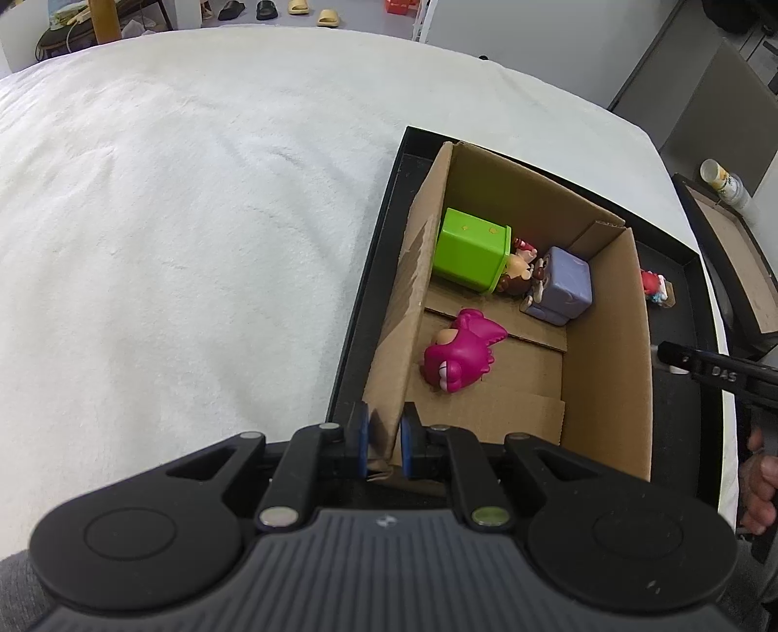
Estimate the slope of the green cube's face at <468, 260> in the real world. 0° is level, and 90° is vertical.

63 degrees

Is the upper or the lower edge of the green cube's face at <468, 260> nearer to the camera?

the upper edge

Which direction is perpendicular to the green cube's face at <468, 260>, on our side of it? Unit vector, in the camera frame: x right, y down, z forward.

(-0.22, 0.55, -0.80)

